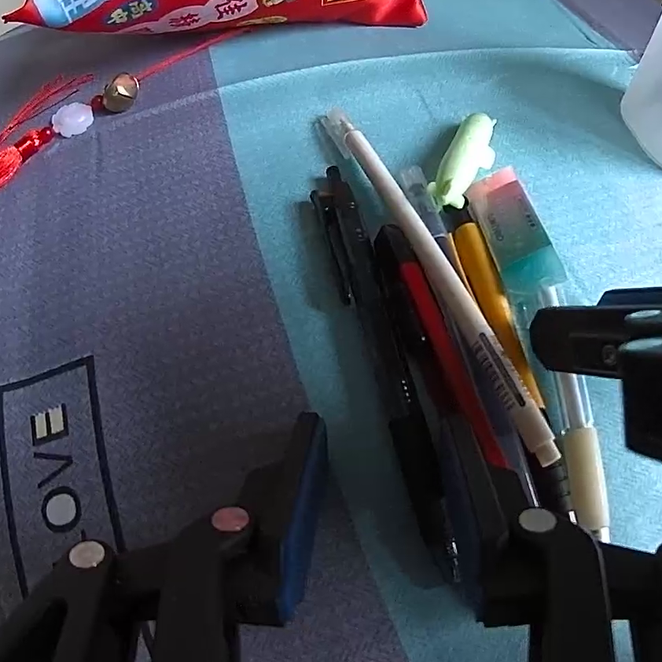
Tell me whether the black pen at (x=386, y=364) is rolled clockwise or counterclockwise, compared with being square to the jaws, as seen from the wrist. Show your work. Ends: upper (x=328, y=167); lower (x=447, y=559)
Axis, lower to upper (right, down, forward): x=-0.22, y=-0.87, z=0.44
Fingers: x=0.10, y=-0.31, z=0.94
Result: counterclockwise
